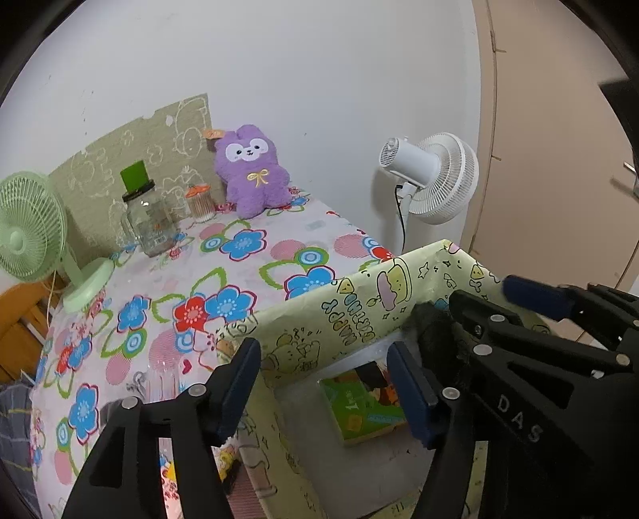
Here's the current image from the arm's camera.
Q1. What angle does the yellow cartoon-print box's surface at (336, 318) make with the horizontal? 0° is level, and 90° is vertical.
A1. 84°

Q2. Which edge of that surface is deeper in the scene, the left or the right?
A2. right

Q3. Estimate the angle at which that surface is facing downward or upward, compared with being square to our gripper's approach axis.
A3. down by 17°

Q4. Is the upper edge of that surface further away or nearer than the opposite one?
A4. nearer

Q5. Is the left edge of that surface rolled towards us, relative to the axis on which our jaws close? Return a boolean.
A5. true

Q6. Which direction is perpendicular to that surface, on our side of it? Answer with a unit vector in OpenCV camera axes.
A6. (0.40, 0.44, -0.81)

